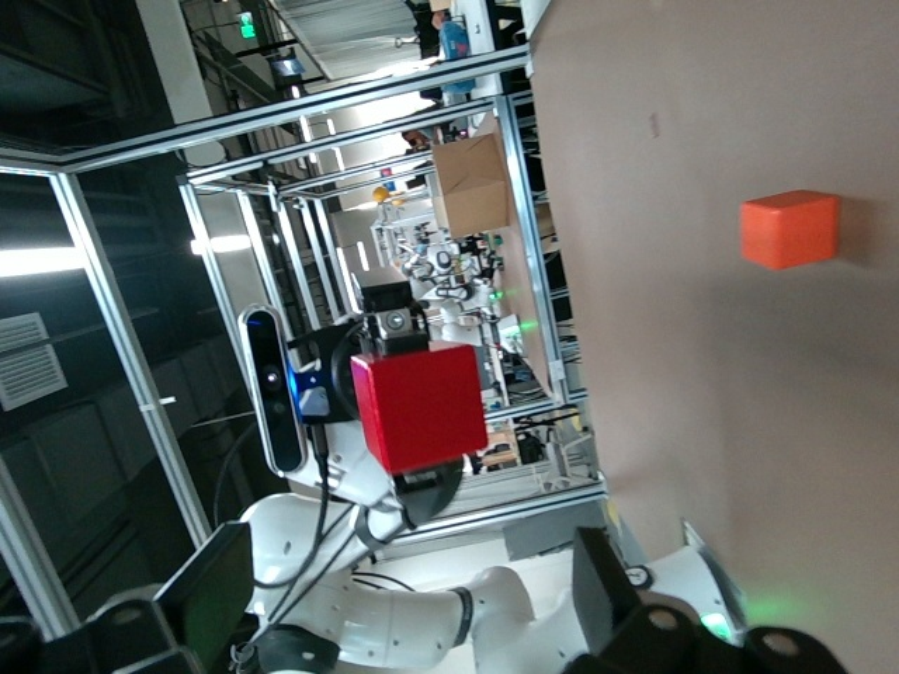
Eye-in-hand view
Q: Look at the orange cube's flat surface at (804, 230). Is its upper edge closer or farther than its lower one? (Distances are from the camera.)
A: closer
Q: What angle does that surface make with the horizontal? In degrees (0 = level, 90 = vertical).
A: 89°
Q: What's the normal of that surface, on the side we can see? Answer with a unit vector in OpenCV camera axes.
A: x=0.05, y=0.34, z=-0.94
